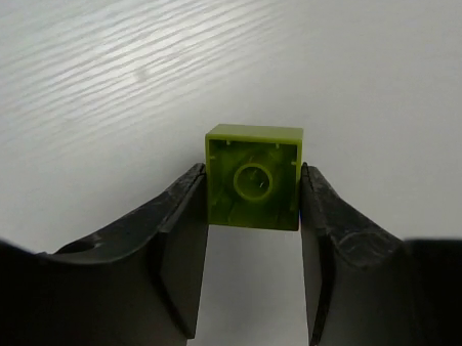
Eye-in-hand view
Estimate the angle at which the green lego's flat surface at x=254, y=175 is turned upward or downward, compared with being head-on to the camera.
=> 23 degrees downward
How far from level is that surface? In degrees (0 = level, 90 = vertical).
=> 26 degrees
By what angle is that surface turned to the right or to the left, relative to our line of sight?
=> 10 degrees to the left
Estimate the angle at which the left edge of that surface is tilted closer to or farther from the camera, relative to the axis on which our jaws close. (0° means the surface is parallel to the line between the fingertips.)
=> 6 degrees farther from the camera
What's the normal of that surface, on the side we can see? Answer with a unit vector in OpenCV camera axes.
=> x=-0.21, y=0.38, z=-0.90
